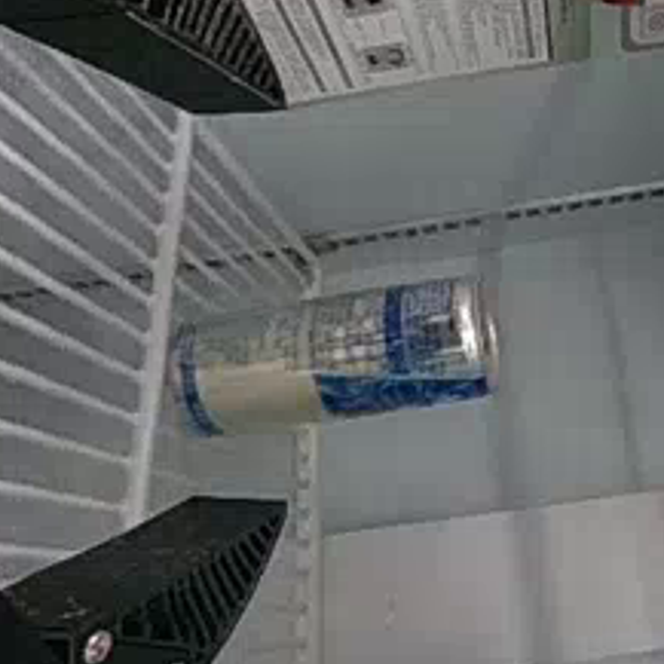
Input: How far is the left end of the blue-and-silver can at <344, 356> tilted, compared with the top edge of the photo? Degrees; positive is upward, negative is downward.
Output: -9
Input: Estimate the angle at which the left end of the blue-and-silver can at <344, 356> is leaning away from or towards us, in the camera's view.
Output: 19 degrees away
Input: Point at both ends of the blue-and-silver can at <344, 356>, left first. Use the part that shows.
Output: <176, 384> and <495, 331>
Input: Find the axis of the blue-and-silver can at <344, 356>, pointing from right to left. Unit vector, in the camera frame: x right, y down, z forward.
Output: [-0.93, 0.16, 0.32]
